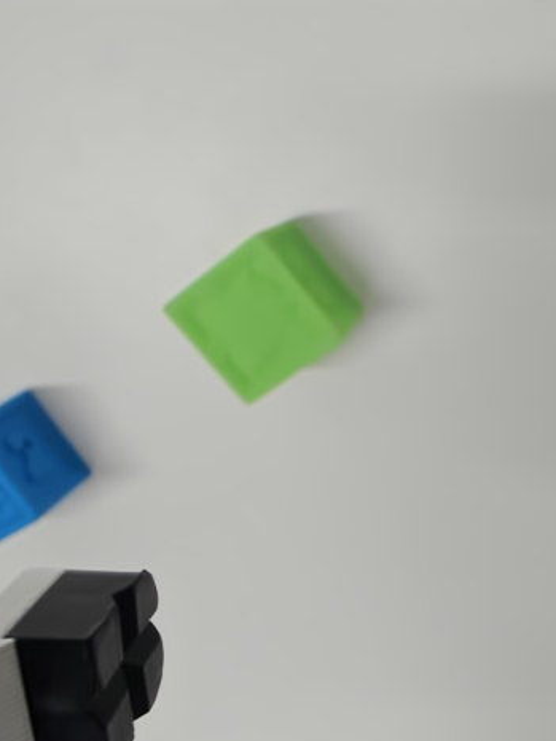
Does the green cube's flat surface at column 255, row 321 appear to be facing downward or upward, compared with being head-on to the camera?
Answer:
down
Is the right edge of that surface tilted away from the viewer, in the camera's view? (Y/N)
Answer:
N
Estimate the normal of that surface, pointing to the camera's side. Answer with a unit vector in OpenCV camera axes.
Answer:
(-0.26, 0.26, -0.93)
